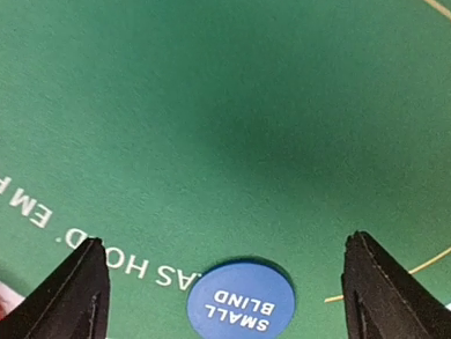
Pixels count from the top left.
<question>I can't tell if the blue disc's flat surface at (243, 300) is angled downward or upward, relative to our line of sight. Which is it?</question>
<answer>Down.</answer>
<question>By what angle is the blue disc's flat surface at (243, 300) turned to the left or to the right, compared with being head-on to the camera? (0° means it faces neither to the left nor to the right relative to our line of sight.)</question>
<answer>Right by 5°.</answer>
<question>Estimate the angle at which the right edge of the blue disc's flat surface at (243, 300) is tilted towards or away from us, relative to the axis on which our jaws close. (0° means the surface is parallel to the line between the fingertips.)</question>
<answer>Away by 2°.</answer>
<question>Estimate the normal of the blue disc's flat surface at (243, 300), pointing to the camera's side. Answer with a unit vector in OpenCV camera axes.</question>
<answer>x=0.04, y=0.23, z=-0.97</answer>
